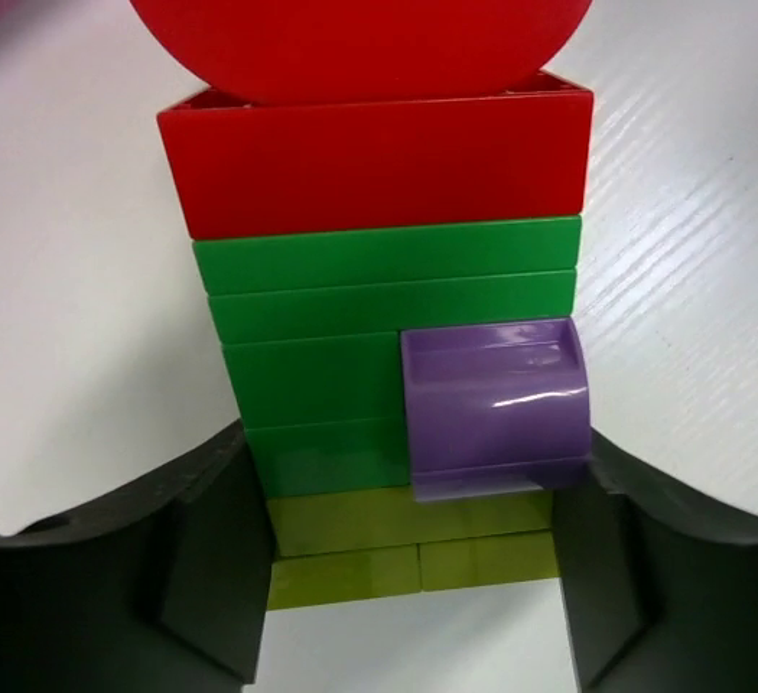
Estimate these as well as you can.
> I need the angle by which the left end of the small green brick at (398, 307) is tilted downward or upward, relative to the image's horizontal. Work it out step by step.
Ends: left (212, 325); right (576, 291)
Result: 5° down.
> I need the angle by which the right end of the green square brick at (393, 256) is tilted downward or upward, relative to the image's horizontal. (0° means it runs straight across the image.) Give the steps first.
Ends: right (581, 242); left (197, 272)
Result: 4° up.
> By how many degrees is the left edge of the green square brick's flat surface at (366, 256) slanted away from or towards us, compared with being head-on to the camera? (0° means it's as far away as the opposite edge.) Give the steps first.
Normal (right, down, forward): [-0.01, 0.51, -0.86]
Result: 2° away.
